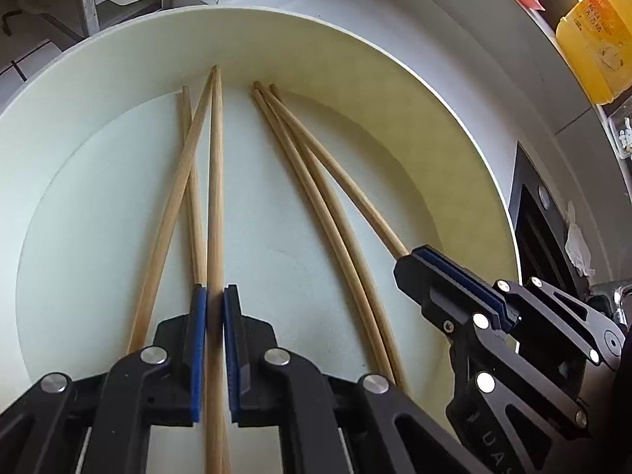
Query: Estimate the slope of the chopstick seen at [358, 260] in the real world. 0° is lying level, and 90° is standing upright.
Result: 0 degrees
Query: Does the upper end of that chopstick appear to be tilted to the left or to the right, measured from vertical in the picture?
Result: left
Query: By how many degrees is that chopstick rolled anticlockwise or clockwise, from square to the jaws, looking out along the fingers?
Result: anticlockwise by 25 degrees
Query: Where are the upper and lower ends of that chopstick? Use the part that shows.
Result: [294, 131] and [406, 395]
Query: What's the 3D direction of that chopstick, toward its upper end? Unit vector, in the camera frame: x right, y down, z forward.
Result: (-0.42, -0.91, 0.07)
